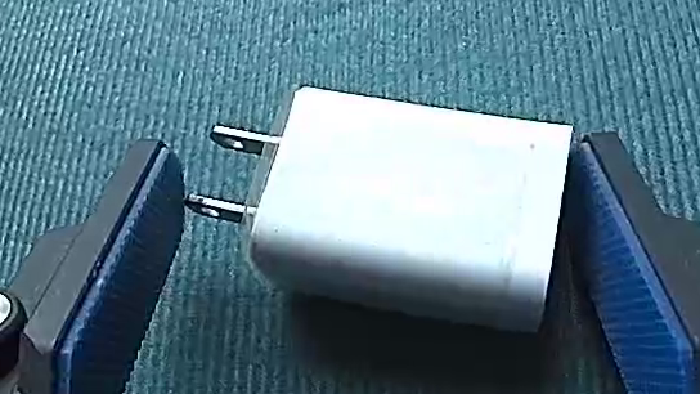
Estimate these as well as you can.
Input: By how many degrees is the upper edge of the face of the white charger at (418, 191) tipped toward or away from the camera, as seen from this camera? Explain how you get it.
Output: Normal (right, down, forward): x=-0.15, y=-0.32, z=-0.93
Result: 19 degrees away
